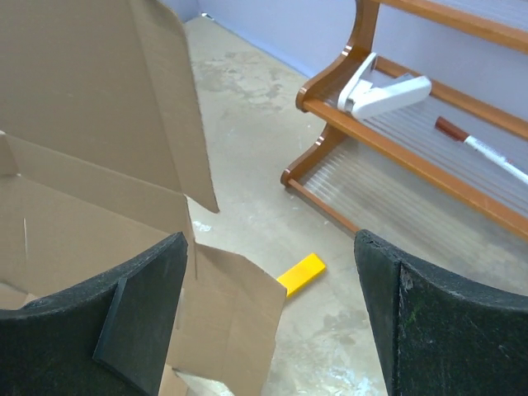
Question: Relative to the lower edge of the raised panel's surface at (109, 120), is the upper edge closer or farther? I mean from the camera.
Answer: Closer.

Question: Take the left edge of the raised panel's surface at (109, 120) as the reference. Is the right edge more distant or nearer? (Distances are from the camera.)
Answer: Nearer.

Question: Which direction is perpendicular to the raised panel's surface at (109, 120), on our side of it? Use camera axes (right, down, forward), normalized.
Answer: [-0.41, 0.62, -0.67]

